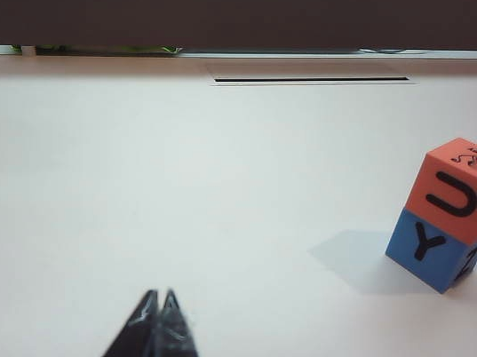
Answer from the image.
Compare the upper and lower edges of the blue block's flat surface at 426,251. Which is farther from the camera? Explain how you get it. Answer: Normal (right, down, forward): [-0.77, 0.28, -0.57]
Result: lower
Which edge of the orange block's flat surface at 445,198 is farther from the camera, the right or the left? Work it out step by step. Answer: Normal (right, down, forward): [-0.78, 0.27, -0.56]
Result: left
